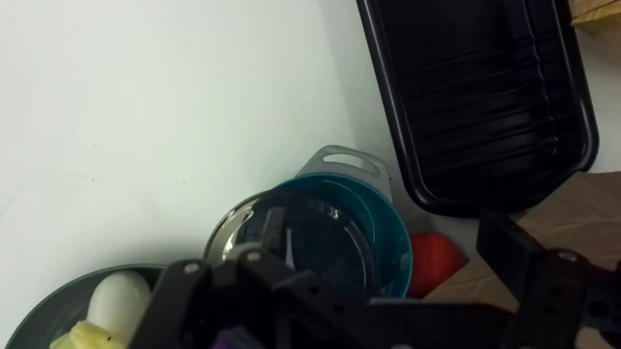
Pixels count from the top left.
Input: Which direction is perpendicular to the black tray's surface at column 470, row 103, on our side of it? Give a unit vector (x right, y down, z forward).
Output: x=-0.04, y=0.05, z=-1.00
